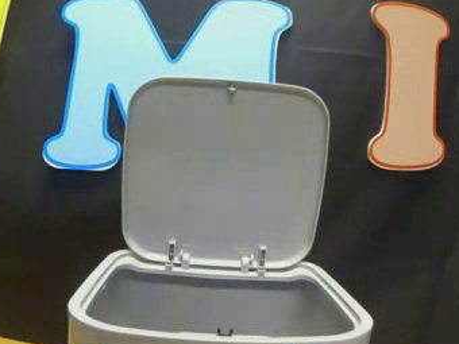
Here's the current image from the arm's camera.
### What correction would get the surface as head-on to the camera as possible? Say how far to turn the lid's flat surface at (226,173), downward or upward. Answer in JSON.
{"turn": "up", "degrees": 11}

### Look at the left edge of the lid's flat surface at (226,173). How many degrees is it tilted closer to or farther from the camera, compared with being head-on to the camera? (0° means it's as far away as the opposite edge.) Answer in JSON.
{"direction": "closer", "degrees": 4}

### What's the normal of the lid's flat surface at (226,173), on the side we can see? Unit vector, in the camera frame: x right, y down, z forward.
(0.08, 0.19, -0.98)

